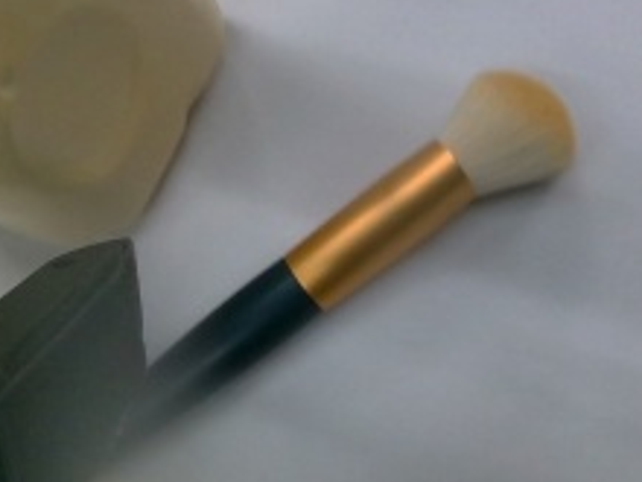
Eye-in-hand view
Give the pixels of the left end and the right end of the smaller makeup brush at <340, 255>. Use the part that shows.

<114, 424> and <556, 94>

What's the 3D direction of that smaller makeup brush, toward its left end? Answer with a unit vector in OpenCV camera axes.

x=-0.80, y=0.60, z=0.08

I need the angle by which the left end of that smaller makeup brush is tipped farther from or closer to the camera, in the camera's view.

farther by 5°

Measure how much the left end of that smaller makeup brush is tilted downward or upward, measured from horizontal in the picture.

down by 37°

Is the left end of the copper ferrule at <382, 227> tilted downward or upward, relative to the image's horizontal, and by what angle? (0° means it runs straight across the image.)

down by 38°

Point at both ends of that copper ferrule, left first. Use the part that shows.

<305, 288> and <460, 167>

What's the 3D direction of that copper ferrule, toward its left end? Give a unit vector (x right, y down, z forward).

x=-0.78, y=0.61, z=0.10

